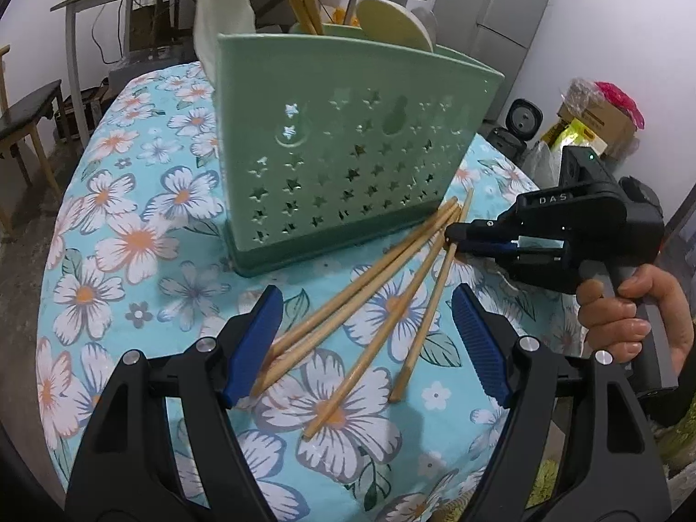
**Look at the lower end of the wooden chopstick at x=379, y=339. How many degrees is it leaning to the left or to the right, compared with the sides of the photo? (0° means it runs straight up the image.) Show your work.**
Ends: lower x=305, y=438; upper x=445, y=232
Result: 34° left

